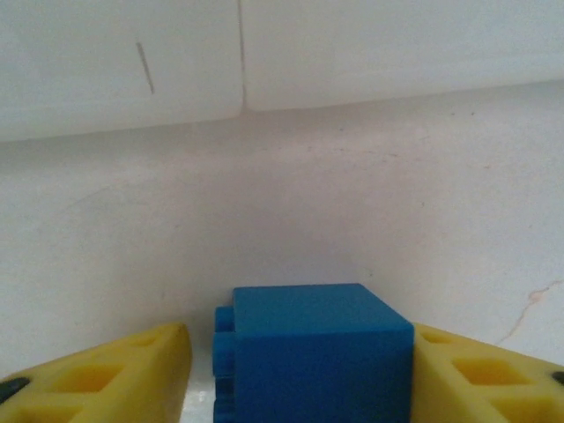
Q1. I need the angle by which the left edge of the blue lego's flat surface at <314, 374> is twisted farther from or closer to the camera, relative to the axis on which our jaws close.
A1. closer to the camera by 8°

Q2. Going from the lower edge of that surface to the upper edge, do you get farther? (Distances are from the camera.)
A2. no

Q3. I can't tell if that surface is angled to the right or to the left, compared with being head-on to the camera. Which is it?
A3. to the right

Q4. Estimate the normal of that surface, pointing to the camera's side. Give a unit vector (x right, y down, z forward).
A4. [0.12, 0.07, -0.99]

